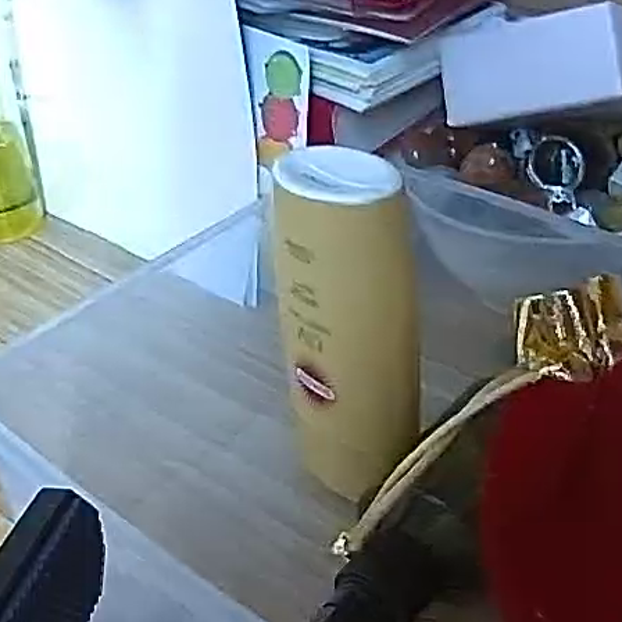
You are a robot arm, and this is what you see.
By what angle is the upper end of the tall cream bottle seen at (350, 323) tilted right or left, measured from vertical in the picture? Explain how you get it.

Ends: upper (333, 144); lower (369, 501)
Result: 6 deg left

